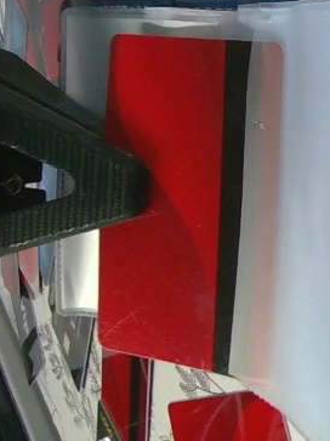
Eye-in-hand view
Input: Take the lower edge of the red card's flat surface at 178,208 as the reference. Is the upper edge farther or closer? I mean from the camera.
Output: closer
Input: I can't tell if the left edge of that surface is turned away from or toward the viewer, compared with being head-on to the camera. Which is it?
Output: away
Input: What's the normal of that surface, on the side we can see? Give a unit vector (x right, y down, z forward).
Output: [-0.67, 0.17, -0.72]
